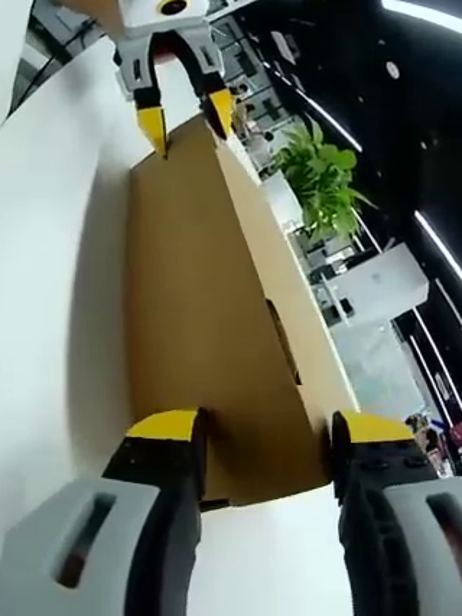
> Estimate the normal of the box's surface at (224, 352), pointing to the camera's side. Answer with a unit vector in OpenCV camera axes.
x=-0.53, y=-0.37, z=-0.77
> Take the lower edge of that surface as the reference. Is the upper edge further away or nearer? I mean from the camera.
further away
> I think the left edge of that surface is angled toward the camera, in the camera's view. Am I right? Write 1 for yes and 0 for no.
0
